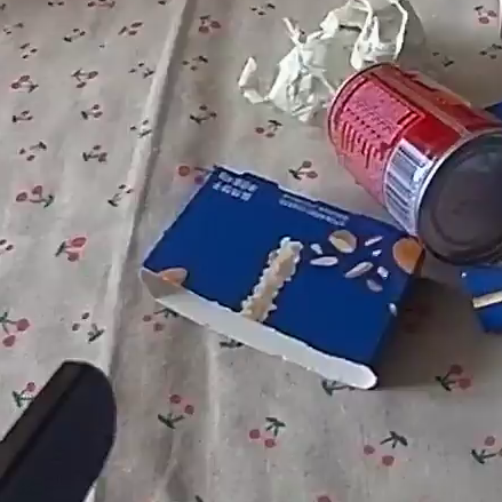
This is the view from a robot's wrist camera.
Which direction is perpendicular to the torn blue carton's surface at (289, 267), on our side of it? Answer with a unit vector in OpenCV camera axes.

(-0.09, -0.59, -0.80)

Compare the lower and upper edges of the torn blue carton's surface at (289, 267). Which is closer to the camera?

lower

